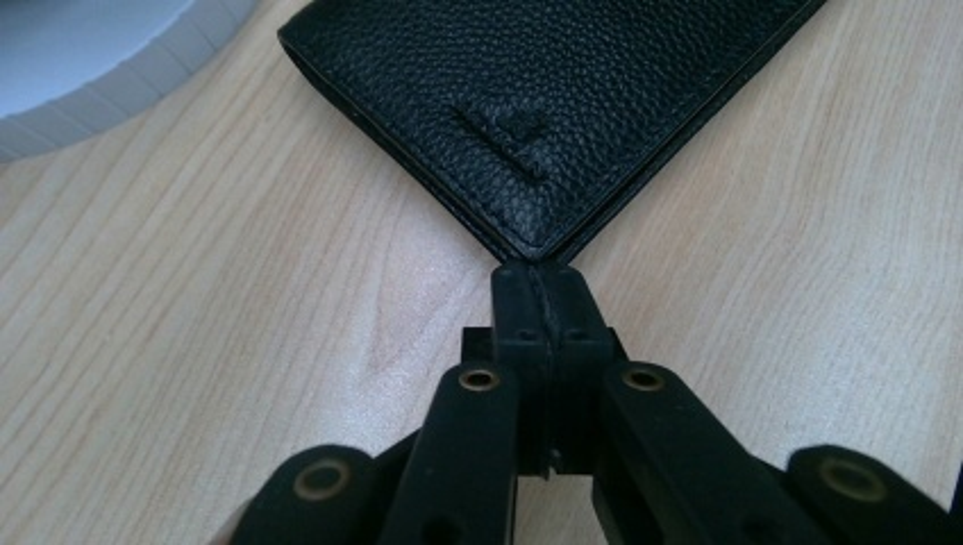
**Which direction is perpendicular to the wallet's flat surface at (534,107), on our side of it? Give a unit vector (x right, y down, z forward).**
x=0.00, y=-0.23, z=-0.97

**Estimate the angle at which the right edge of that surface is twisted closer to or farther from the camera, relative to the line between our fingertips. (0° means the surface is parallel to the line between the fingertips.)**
0 degrees

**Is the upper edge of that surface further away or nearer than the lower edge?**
Further away

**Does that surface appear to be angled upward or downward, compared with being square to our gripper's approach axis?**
Upward

